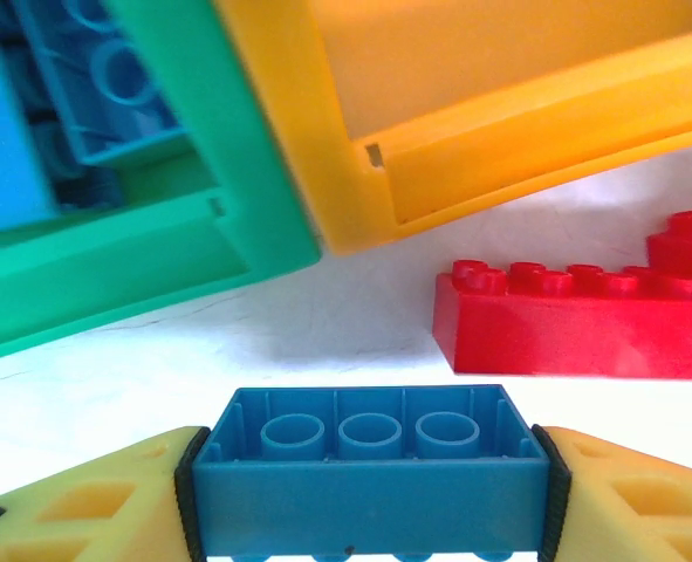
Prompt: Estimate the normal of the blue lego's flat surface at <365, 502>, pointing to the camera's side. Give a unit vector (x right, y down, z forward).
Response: [-0.06, 0.17, -0.98]

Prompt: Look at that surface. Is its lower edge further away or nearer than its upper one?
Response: Further away

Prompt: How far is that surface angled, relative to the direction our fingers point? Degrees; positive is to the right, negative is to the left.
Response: -1

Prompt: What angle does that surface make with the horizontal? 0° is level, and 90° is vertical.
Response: 3°

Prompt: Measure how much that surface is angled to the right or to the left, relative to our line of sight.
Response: 1° left

